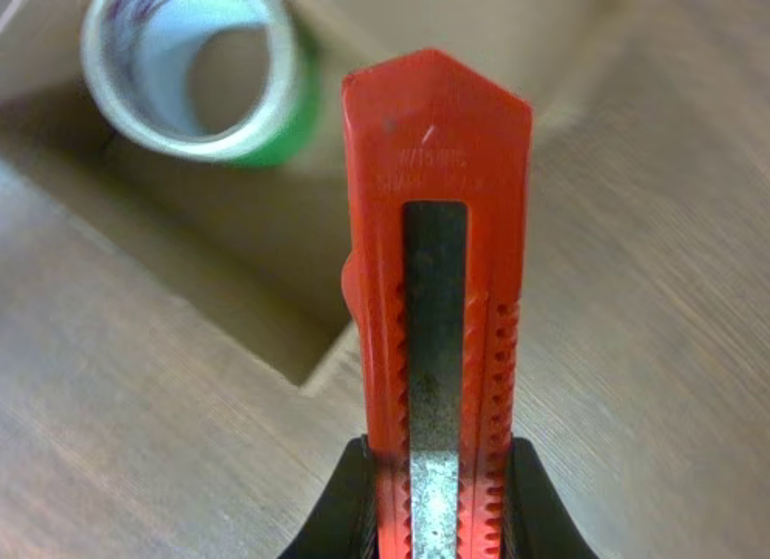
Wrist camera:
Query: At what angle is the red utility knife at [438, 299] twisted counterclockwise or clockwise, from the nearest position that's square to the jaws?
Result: clockwise by 1 degree
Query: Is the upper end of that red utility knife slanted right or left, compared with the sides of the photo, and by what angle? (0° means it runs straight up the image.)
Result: right by 1 degree
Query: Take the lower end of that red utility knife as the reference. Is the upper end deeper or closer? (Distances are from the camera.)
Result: closer
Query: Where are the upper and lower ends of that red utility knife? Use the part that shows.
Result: [442, 50] and [433, 558]
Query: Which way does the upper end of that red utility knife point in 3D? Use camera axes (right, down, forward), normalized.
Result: [-0.02, -0.93, -0.37]
